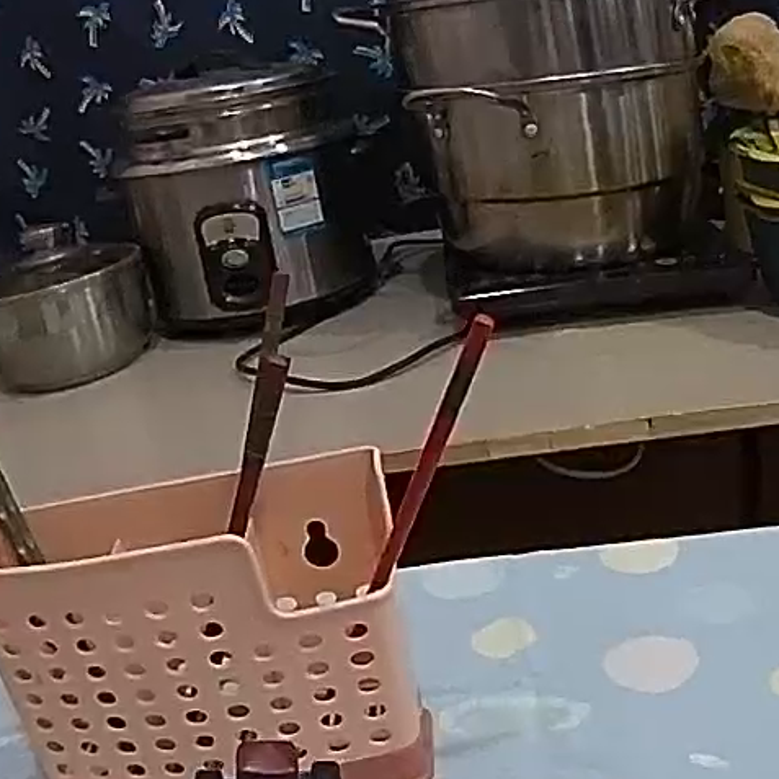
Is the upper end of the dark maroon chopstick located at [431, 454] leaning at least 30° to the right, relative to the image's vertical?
No.

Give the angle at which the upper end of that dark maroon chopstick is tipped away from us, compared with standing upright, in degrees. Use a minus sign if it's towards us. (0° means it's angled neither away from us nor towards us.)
-6

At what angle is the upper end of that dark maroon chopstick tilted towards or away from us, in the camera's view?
27° towards.

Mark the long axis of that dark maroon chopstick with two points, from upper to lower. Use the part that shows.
[486, 313] and [374, 594]

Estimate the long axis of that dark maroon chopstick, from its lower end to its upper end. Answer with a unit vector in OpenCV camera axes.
(0.31, -0.86, -0.40)

